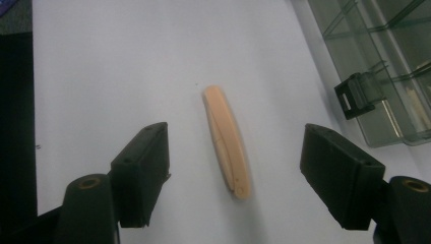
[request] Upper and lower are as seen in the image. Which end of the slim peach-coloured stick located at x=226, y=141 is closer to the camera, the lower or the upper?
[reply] lower
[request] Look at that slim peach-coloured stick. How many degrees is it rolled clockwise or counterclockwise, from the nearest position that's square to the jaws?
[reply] 18 degrees CCW
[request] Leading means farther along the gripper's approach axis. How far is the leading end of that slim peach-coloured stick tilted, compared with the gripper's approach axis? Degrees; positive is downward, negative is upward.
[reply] -58
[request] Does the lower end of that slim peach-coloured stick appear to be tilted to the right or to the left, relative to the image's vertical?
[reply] right
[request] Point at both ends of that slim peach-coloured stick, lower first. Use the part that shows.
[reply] x=243, y=199 and x=210, y=85
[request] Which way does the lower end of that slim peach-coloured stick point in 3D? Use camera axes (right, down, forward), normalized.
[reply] (0.27, 0.94, -0.23)
